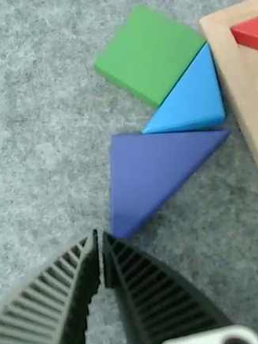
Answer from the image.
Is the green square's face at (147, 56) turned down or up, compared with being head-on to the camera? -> Up
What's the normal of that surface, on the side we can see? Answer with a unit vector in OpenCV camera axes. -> (-0.14, -0.26, -0.96)
